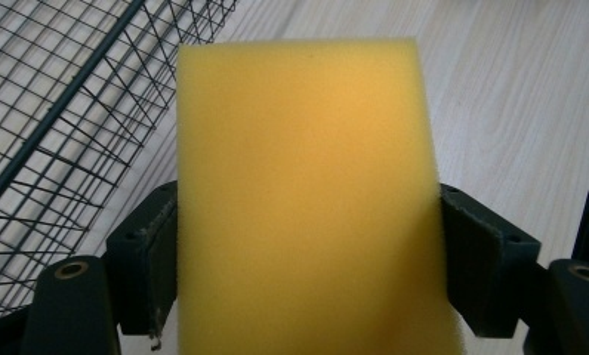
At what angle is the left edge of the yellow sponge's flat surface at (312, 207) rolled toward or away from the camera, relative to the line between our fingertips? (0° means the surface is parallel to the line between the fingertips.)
toward by 2 degrees
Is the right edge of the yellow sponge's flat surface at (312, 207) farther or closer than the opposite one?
farther
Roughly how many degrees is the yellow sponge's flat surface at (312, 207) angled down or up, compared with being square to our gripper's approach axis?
up by 25 degrees
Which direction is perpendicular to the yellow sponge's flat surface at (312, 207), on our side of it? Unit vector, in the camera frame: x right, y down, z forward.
[0.09, -0.13, -0.99]
